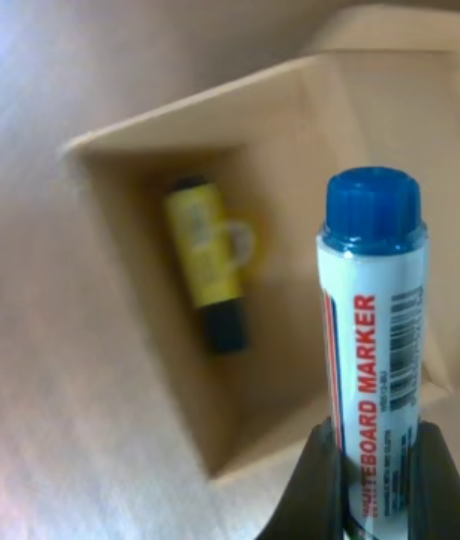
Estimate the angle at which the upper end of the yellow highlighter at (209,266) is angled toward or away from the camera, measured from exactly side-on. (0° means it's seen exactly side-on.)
1 deg away
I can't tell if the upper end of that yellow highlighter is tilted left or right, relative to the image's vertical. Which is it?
left
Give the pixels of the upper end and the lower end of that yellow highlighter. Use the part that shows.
(186,177) and (231,352)
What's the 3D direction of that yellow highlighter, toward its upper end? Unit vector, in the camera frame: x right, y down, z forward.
x=-0.24, y=-0.97, z=0.00
